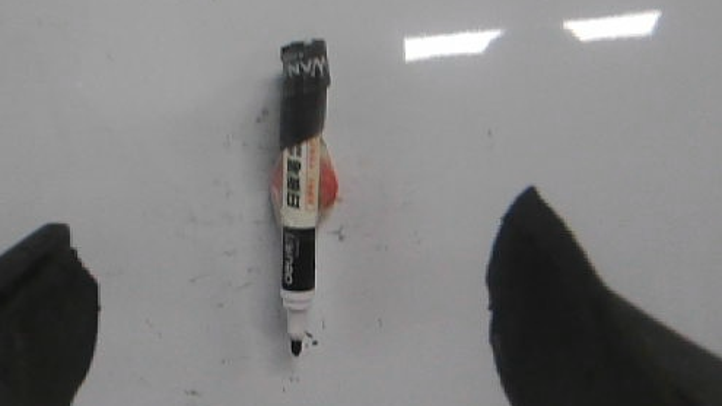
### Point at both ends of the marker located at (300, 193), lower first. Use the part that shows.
(293, 355) and (308, 39)

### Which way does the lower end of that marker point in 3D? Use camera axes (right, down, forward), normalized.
[-0.06, 0.97, 0.22]

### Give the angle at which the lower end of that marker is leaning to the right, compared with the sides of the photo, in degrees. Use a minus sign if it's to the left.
-3

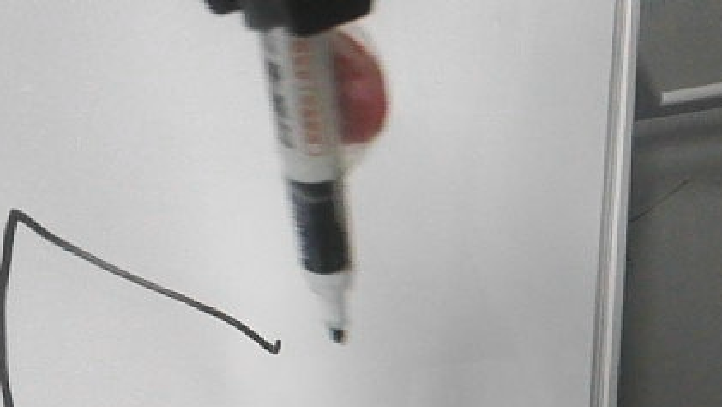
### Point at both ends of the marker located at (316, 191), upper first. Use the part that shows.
(295, 25) and (336, 343)

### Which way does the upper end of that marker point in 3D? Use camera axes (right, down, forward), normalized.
[-0.06, -0.83, -0.55]

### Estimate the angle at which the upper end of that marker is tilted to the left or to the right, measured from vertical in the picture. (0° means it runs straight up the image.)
7° left

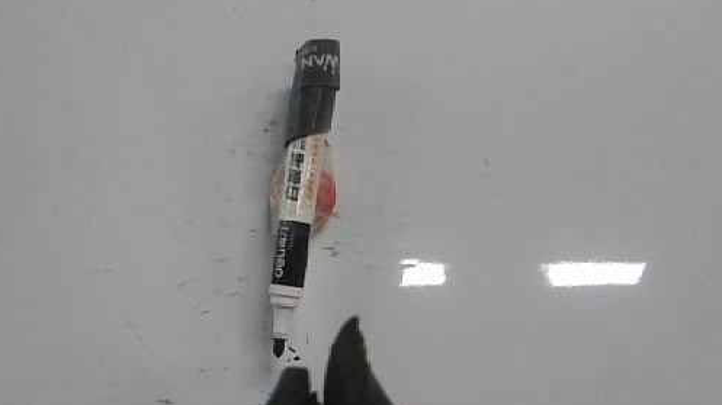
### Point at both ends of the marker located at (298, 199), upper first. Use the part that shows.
(322, 38) and (274, 354)

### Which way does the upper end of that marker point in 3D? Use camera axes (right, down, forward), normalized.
[0.14, -0.98, 0.12]

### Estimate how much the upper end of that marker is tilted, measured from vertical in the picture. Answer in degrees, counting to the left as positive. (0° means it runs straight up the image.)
-9

